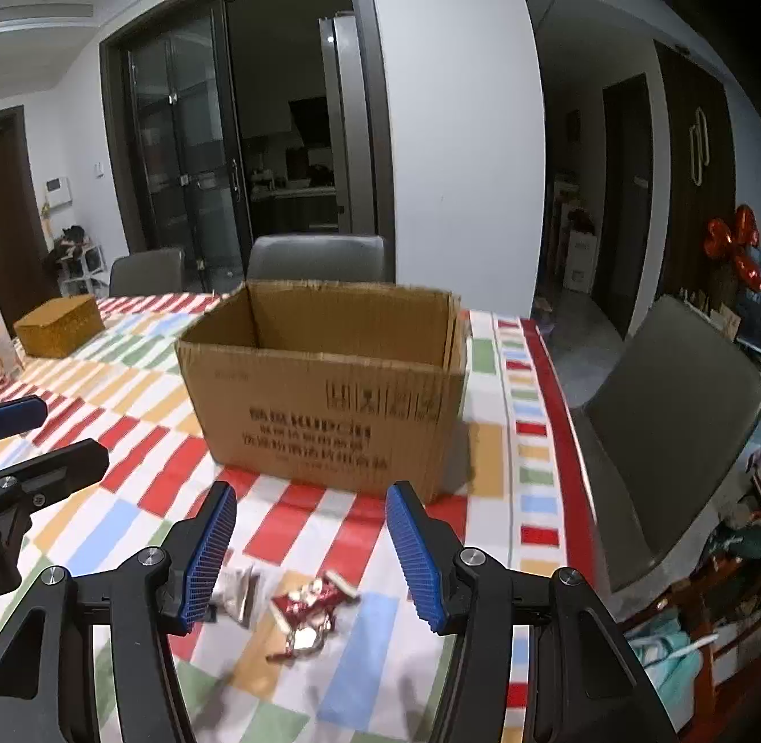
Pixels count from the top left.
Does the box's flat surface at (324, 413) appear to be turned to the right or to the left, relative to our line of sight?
Left.
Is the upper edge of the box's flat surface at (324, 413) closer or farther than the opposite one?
Closer.
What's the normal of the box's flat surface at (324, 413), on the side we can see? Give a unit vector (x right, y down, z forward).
[-0.17, 0.56, -0.81]
